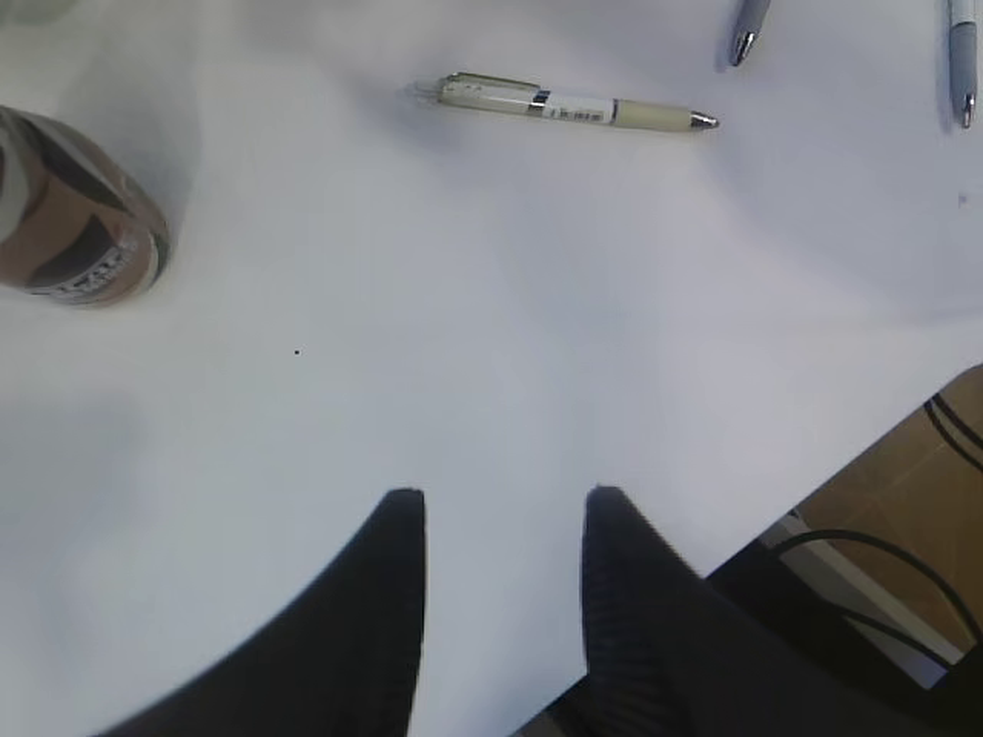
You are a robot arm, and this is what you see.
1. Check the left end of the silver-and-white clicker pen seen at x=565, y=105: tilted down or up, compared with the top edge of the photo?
Up.
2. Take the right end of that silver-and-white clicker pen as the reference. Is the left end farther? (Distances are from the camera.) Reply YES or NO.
NO
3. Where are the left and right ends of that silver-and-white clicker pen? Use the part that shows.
x=417, y=82 and x=717, y=128
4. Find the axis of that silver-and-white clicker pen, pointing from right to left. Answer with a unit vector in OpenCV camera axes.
[-0.98, -0.10, -0.15]
